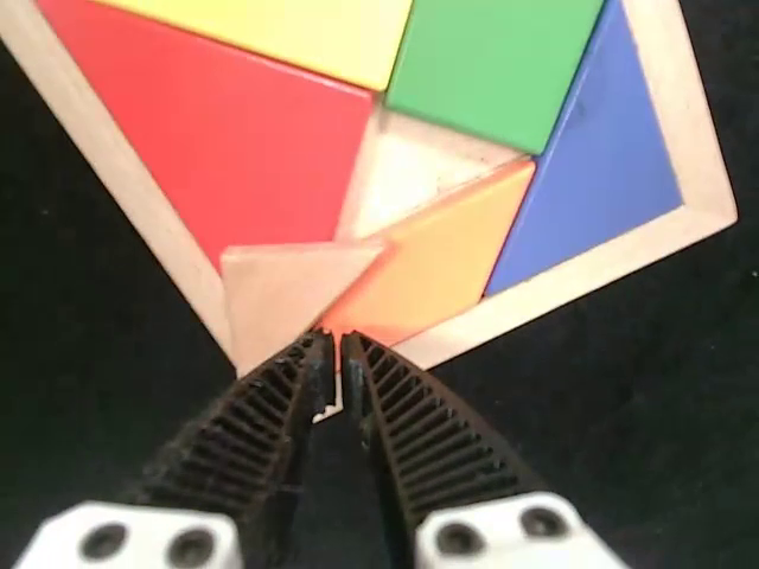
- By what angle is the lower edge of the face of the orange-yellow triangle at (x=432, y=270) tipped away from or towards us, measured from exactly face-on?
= 20 deg away from us.
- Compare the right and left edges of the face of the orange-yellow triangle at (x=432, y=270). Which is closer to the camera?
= The left edge.
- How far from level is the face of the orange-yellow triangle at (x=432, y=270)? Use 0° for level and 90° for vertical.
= 2 deg.
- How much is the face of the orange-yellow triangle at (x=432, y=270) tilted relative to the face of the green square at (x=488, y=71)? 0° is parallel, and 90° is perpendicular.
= 3 deg.
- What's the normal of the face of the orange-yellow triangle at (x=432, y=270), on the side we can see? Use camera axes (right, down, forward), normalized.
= (0.07, 0.36, -0.93)
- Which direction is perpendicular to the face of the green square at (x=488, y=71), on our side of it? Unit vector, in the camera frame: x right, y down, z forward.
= (0.05, 0.32, -0.95)
